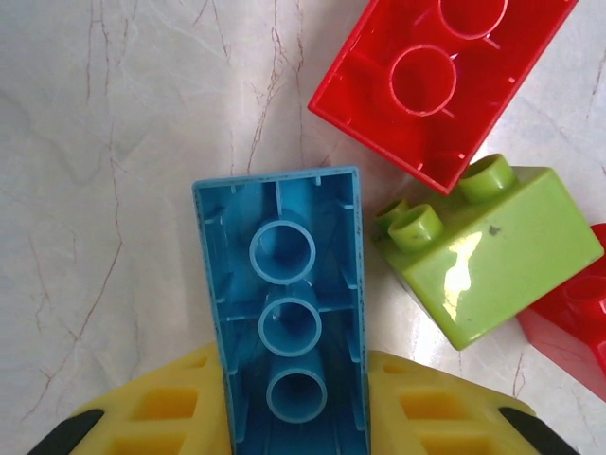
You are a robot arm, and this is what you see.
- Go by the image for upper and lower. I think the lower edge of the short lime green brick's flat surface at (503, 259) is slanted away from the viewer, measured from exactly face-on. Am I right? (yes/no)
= Yes
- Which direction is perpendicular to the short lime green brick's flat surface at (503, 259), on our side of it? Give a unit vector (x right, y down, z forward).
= (0.01, 0.17, -0.98)
